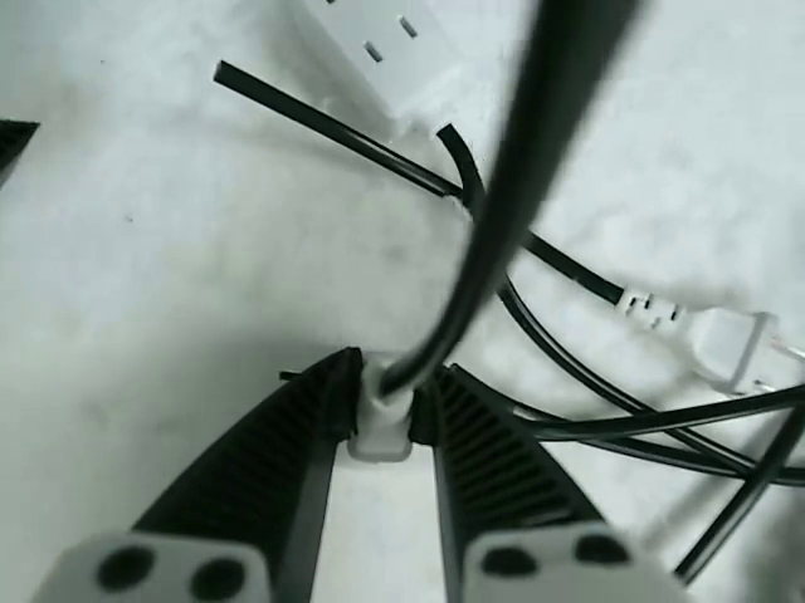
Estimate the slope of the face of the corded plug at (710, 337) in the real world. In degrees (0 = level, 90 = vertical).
12 degrees.
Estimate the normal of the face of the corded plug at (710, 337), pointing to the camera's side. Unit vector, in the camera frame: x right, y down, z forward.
(-0.18, -0.02, -0.98)
